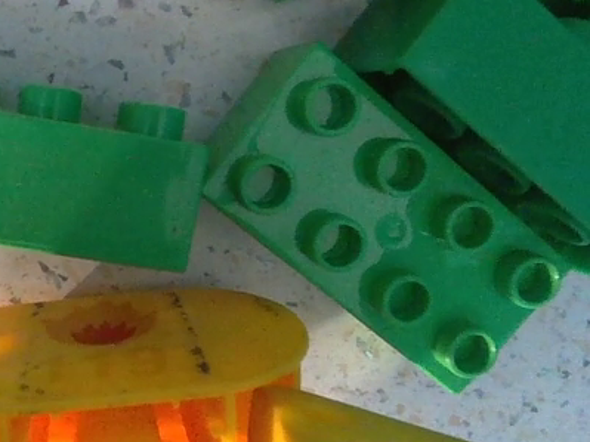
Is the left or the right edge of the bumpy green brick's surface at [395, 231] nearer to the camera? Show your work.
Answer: Normal (right, down, forward): (0.31, 0.23, -0.92)
Result: Left
